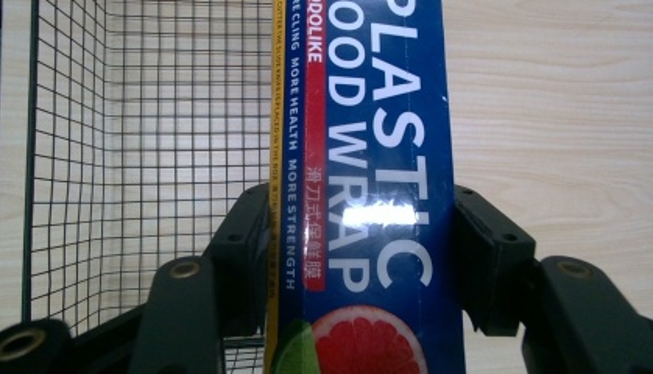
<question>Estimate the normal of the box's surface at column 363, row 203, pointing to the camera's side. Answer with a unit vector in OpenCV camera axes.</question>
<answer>x=0.19, y=-0.21, z=-0.96</answer>
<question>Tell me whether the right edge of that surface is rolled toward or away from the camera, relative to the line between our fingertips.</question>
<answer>Away.</answer>
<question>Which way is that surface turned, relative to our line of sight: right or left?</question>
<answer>Right.</answer>
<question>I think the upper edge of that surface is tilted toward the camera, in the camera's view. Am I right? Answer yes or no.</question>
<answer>No.</answer>
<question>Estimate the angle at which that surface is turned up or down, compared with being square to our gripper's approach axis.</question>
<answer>30 deg up.</answer>
